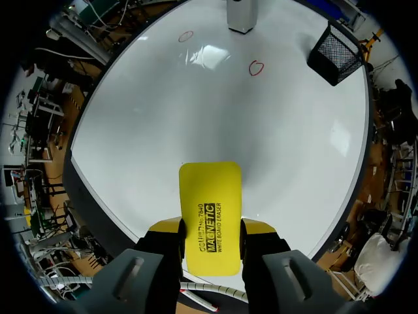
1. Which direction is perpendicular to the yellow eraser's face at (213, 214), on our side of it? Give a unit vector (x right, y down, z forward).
(-0.09, -0.08, -0.99)
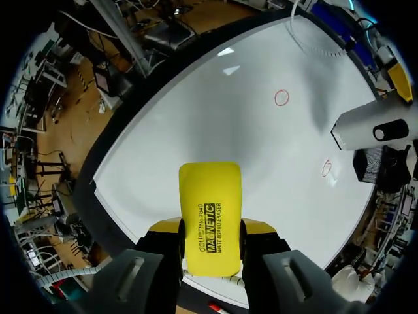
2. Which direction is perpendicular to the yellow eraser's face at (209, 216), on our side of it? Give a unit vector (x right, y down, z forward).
(-0.07, -0.24, -0.97)
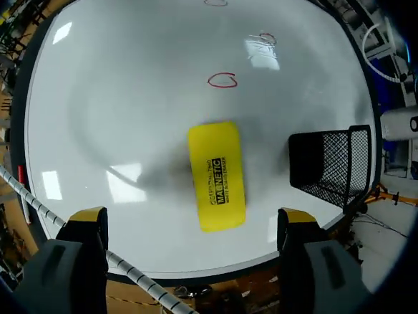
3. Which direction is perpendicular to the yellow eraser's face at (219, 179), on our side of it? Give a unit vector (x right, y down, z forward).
(0.14, 0.06, -0.99)
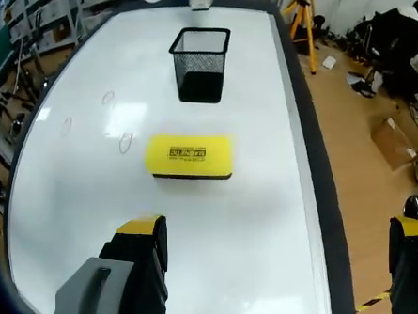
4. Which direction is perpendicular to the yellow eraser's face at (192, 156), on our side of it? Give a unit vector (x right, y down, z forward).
(-0.09, -0.43, -0.90)
